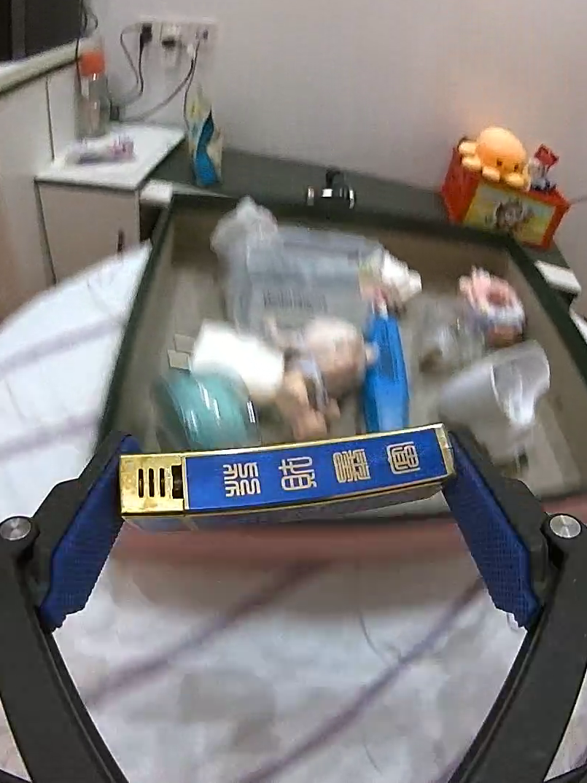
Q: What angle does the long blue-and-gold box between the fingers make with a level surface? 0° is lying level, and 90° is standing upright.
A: 9°
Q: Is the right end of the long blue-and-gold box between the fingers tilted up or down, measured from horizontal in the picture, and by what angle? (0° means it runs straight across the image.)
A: 7° up
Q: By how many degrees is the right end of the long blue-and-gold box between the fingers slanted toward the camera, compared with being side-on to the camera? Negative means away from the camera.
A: -3
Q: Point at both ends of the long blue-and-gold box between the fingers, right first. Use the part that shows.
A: (453,451) and (116,492)
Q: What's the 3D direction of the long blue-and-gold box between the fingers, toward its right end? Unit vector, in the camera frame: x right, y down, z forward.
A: x=0.99, y=-0.11, z=0.09
